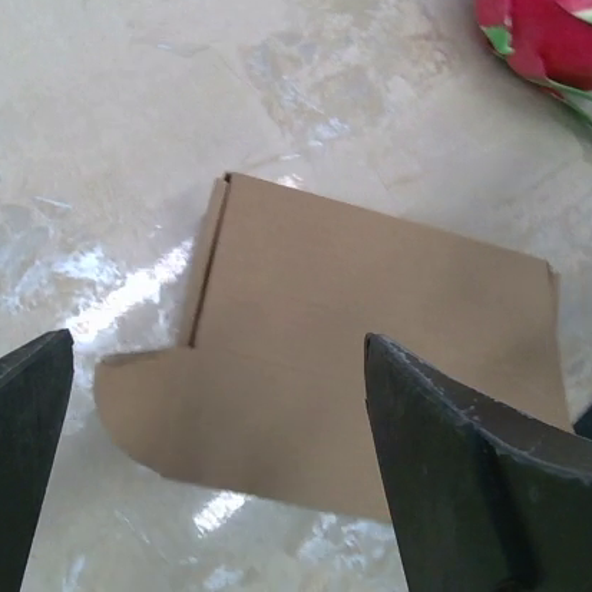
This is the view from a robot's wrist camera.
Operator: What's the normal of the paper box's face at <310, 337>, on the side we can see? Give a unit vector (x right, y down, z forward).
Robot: (0.32, -0.28, -0.91)
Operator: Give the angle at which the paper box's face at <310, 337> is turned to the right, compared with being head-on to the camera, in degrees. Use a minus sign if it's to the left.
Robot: 20
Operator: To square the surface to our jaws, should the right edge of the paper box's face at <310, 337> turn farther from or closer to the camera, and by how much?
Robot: turn it 13 deg closer to the camera
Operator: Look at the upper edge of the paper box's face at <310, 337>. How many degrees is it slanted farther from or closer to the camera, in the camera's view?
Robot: 13 deg farther from the camera
